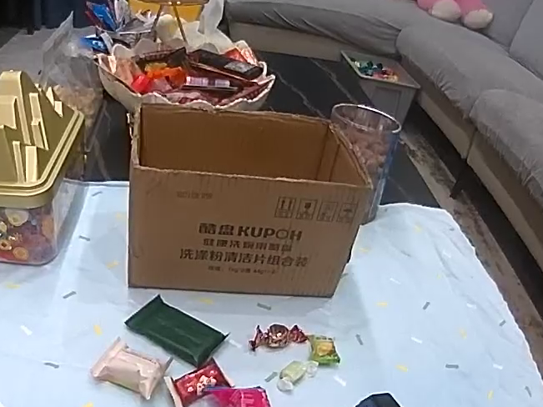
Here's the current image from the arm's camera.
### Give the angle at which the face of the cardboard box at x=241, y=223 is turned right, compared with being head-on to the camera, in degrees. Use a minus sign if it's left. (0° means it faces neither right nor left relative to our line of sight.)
7

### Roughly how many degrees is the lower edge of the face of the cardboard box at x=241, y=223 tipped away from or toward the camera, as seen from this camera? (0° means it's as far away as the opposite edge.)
Away by 38°.

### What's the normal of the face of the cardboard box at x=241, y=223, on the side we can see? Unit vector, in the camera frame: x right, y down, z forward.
(0.14, 0.58, -0.80)

